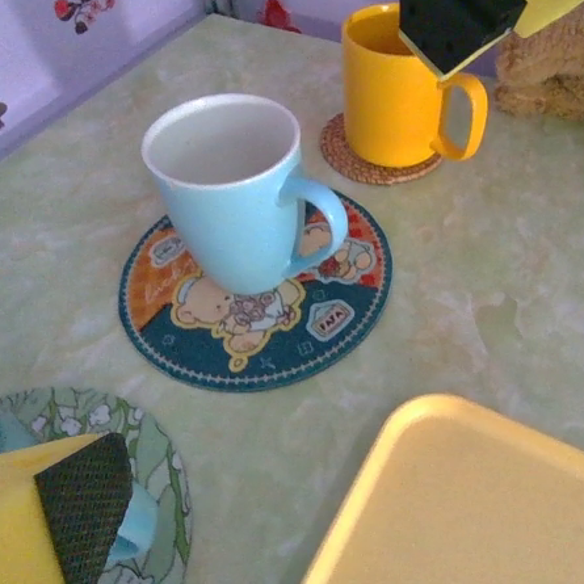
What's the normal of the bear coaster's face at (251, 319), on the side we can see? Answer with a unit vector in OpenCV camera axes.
(-0.11, -0.60, -0.79)
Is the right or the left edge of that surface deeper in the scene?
the left edge
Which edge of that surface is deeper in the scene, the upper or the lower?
the upper edge
